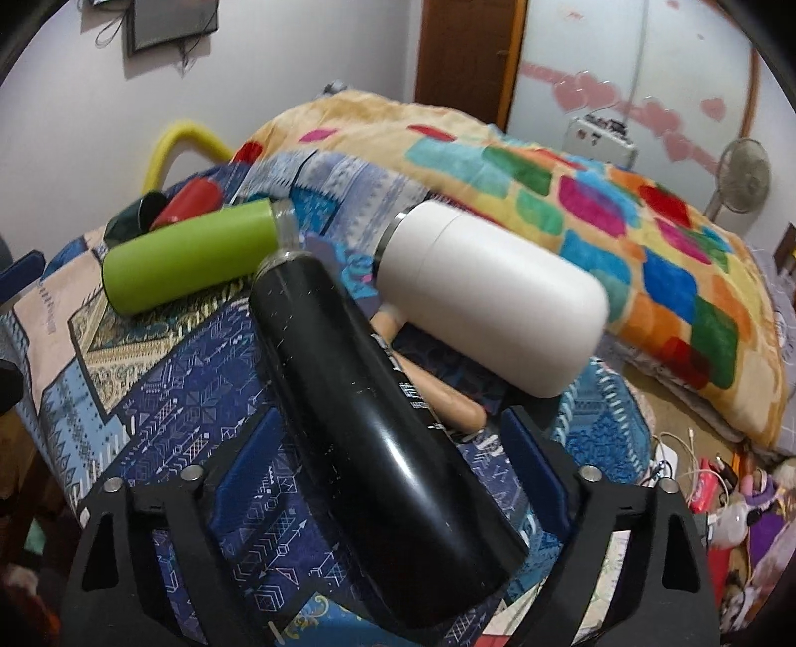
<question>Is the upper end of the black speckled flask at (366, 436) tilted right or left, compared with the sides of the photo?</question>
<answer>left</answer>
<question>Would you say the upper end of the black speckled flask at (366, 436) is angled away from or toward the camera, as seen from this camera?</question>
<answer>away</answer>
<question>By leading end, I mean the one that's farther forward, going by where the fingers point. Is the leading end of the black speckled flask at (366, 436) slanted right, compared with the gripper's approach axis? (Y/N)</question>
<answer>N</answer>
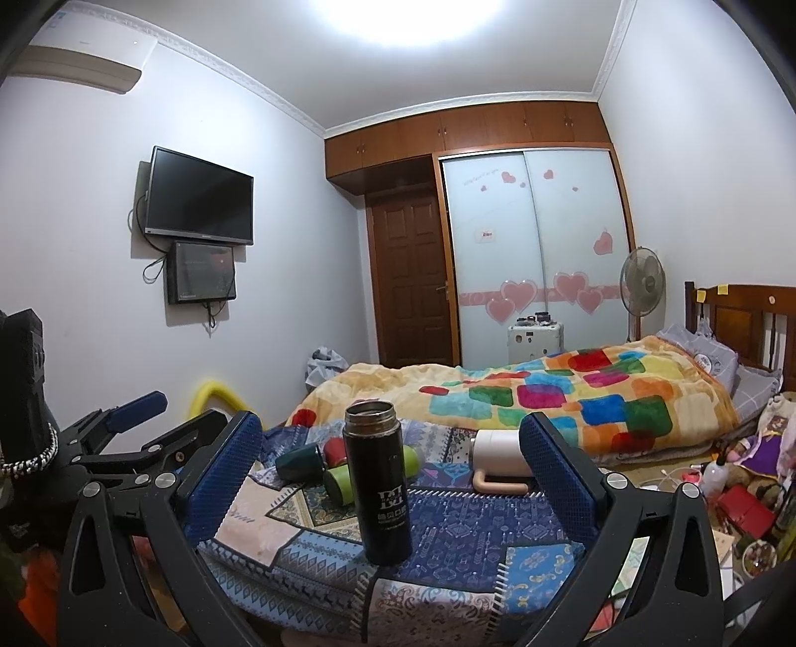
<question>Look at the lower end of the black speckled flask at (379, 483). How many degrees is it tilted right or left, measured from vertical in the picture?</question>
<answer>right by 6 degrees</answer>
